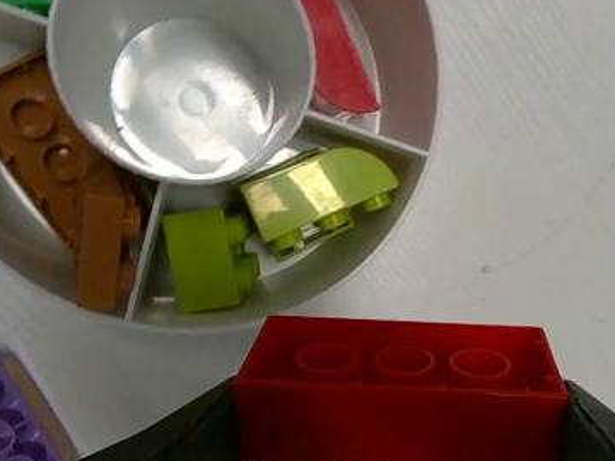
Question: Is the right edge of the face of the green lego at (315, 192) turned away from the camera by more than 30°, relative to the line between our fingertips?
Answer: no

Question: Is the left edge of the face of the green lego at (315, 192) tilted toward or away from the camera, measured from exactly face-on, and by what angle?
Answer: 8° toward

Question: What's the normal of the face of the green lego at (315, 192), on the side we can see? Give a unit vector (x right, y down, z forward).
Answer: (0.13, 0.03, -0.99)

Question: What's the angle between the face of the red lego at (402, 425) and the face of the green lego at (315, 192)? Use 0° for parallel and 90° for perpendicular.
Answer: 24°

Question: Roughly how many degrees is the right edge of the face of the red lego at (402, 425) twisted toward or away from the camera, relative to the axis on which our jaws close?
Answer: 1° away

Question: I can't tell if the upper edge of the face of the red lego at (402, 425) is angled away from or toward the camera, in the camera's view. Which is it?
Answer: toward

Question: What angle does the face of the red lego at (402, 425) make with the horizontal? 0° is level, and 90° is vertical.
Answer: 23°

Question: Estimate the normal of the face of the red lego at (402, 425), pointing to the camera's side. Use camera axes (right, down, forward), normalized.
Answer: (-0.16, 0.32, -0.93)

